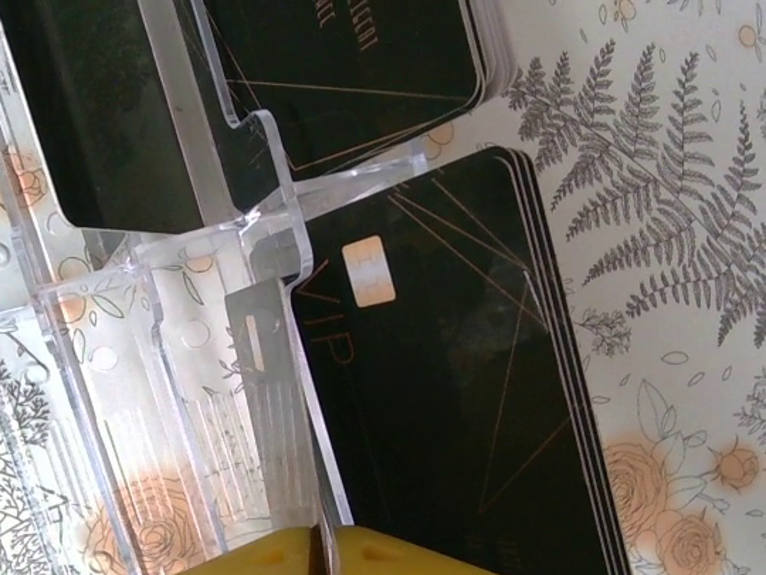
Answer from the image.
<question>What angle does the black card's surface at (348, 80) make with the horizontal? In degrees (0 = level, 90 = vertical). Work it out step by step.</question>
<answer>Normal (right, down, forward): [-0.54, 0.21, -0.82]
Up: [0.33, -0.05, -0.94]
Result: 55°</answer>
